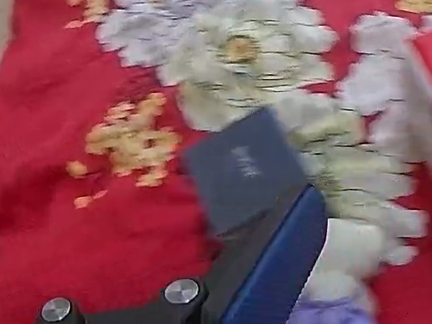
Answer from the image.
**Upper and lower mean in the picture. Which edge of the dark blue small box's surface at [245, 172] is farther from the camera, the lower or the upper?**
the upper edge

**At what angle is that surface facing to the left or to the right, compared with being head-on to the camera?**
25° to the left

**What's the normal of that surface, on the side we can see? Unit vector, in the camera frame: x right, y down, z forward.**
x=-0.41, y=-0.49, z=-0.77

